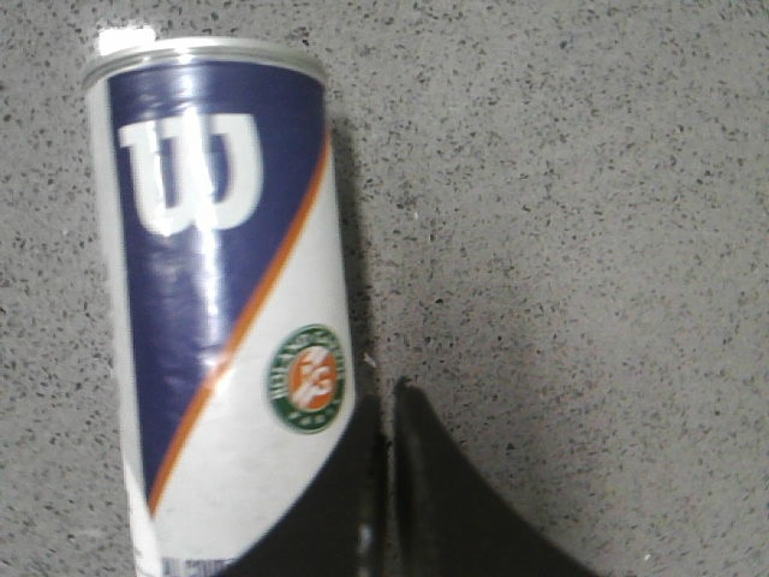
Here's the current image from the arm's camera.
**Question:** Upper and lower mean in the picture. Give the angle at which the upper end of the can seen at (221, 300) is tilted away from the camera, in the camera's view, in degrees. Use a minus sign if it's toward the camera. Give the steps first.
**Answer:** Ends: upper (199, 36); lower (240, 570)
Axis, lower to upper (right, down, forward): x=-0.06, y=-1.00, z=-0.08
Result: -5

